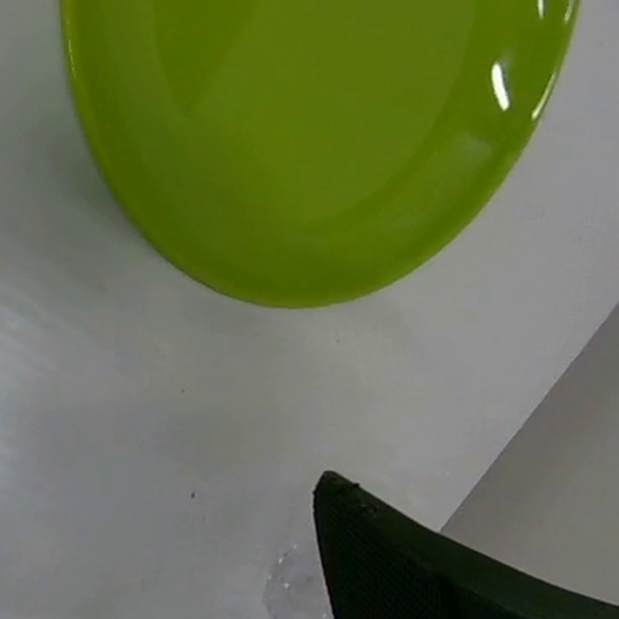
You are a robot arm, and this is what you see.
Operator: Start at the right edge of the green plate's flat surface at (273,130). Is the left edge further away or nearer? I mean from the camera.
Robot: nearer
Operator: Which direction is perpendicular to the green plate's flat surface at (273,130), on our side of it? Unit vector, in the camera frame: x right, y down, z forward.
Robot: [0.57, 0.29, -0.77]
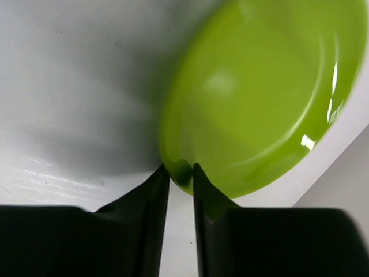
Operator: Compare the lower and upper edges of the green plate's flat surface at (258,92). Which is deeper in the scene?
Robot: lower
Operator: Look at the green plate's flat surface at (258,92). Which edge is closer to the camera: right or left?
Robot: left
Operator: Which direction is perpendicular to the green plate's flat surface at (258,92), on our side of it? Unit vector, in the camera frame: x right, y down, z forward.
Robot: [0.40, 0.54, -0.74]
